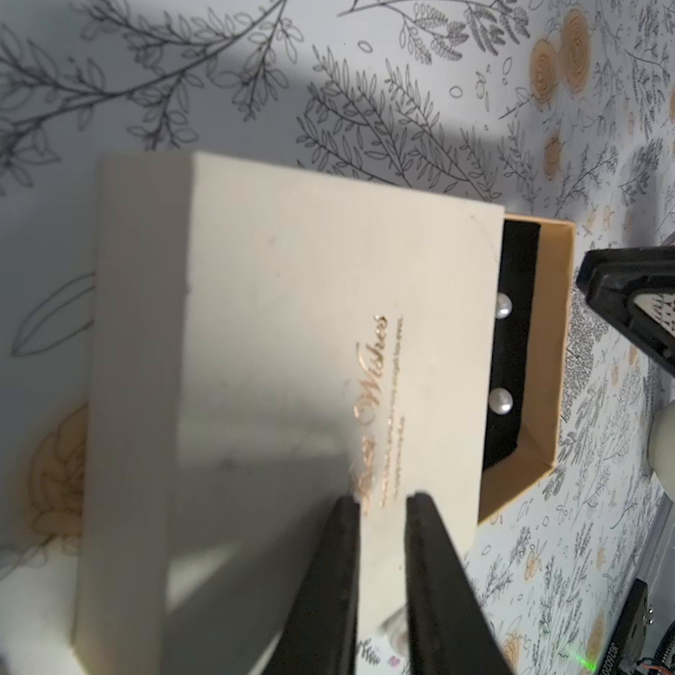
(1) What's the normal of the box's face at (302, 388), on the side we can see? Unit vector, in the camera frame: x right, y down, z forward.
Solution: [0.67, 0.24, -0.70]
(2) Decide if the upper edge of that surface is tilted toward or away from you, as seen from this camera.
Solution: toward
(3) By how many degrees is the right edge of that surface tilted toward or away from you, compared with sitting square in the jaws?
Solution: 46° away
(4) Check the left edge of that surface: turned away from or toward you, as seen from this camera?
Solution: toward
